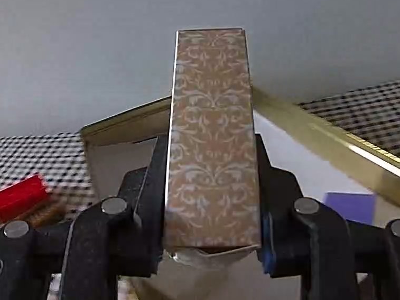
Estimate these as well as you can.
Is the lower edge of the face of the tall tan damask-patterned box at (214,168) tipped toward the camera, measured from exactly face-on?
Yep
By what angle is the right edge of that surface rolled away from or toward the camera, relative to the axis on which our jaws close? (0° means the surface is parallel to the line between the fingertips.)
3° toward the camera
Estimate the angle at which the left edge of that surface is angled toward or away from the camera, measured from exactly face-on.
1° away from the camera
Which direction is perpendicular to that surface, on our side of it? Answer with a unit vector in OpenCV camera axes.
(-0.06, -0.41, -0.91)
